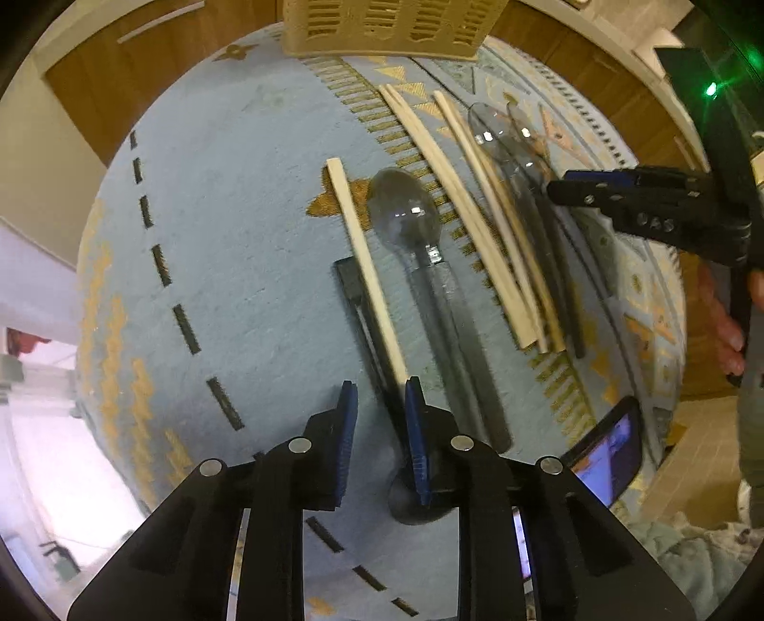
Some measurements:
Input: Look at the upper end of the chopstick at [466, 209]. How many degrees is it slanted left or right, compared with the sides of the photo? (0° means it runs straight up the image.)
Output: 29° left
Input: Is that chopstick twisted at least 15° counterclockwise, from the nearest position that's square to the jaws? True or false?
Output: true
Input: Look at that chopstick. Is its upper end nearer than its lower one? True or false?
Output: false
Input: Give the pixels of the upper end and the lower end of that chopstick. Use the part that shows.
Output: [382, 85] and [530, 345]
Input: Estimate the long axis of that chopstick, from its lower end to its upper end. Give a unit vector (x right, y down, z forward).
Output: (-0.41, -0.91, 0.10)
